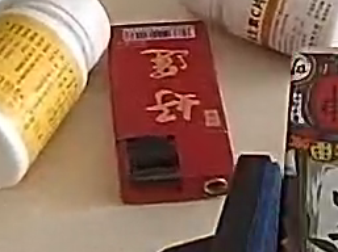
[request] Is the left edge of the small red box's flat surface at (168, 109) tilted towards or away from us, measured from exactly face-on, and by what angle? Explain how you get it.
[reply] Normal (right, down, forward): x=0.00, y=-0.67, z=-0.74
Result: 0 degrees
